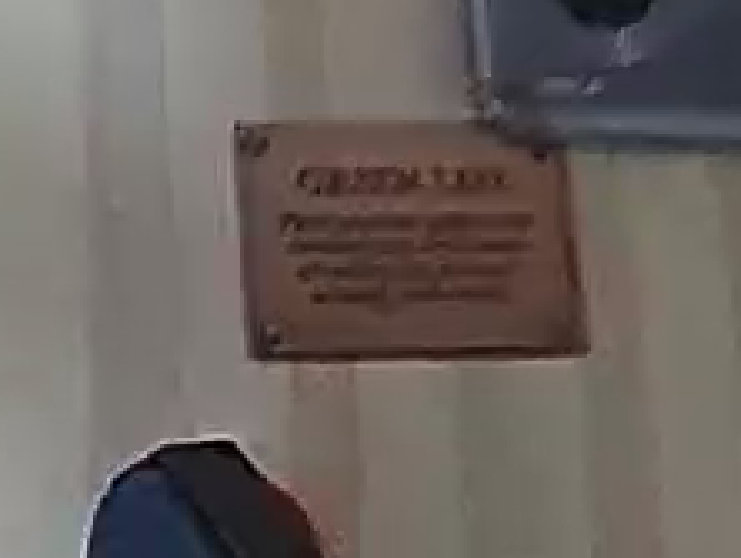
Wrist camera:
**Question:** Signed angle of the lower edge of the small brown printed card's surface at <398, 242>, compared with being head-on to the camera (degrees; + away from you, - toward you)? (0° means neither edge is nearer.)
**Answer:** -21

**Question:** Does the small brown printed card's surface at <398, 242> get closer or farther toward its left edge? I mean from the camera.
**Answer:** closer

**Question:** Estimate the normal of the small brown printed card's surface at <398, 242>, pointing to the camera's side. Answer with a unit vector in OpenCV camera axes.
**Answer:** (0.33, -0.32, -0.89)

